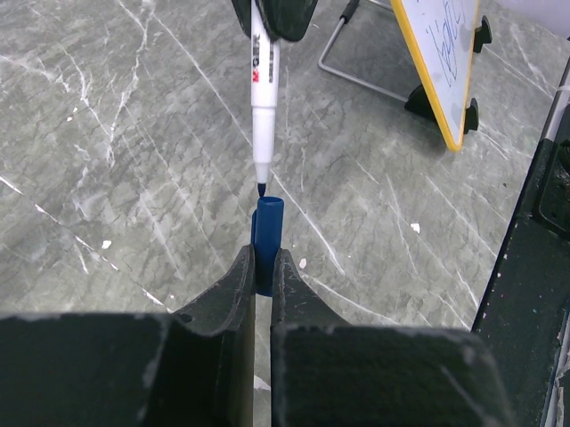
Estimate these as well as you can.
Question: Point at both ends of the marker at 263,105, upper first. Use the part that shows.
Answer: 264,0 and 263,196

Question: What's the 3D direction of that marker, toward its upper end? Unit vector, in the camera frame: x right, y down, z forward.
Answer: (0.03, -0.92, -0.38)

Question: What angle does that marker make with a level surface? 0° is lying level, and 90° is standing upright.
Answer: 50°.

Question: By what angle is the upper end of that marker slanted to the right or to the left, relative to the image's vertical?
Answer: 0°.

